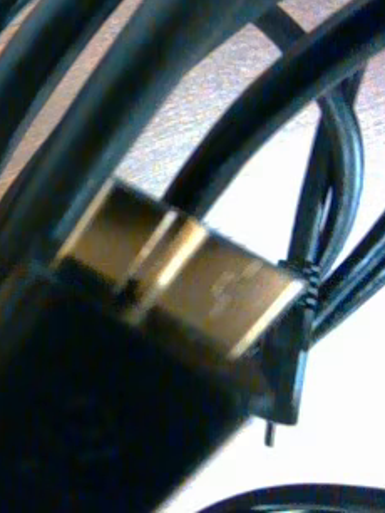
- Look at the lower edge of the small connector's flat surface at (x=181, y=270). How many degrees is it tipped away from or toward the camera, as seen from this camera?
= 8° away from the camera
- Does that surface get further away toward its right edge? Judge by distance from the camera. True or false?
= true
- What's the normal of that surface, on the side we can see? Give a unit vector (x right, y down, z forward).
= (0.26, 0.12, -0.96)
